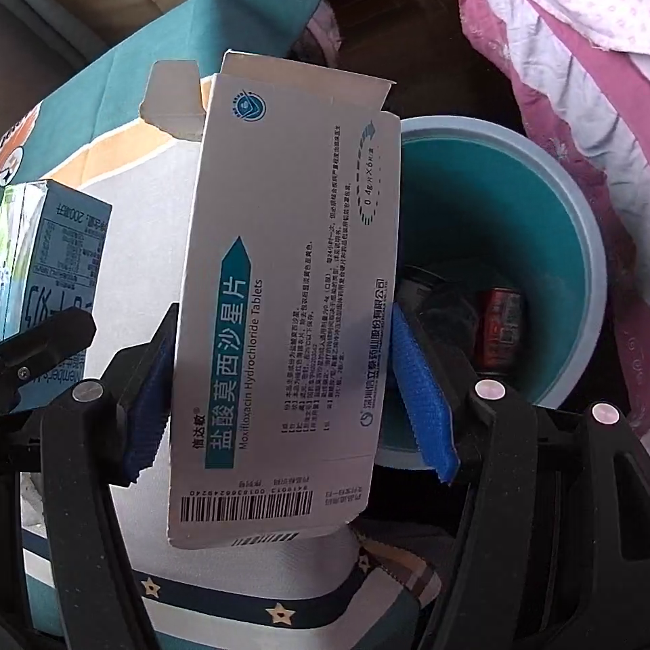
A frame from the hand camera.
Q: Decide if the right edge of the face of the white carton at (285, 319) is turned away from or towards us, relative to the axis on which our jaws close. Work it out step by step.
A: Normal (right, down, forward): [0.40, 0.06, -0.91]
Line between the fingertips: [1.00, -0.01, 0.09]
Result: away
